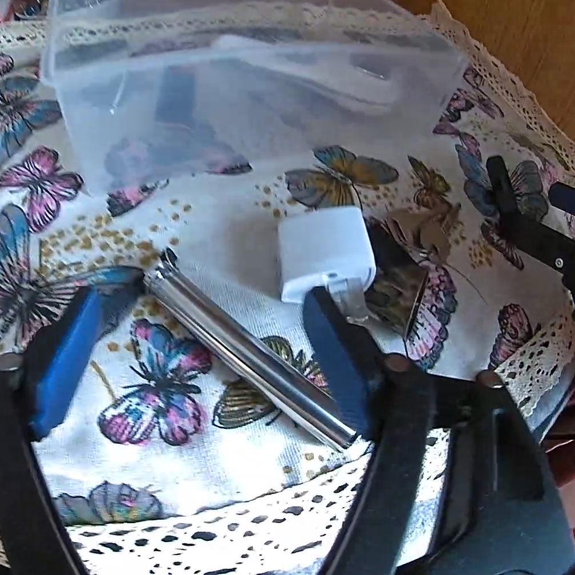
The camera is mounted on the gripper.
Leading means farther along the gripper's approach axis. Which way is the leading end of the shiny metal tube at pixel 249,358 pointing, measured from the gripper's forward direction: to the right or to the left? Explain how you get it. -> Ends: left 149,265; right 353,441
Axis, right to left (right, down, forward): (-0.78, -0.62, 0.11)
Fingers: (-0.23, -0.49, 0.84)
Result: left
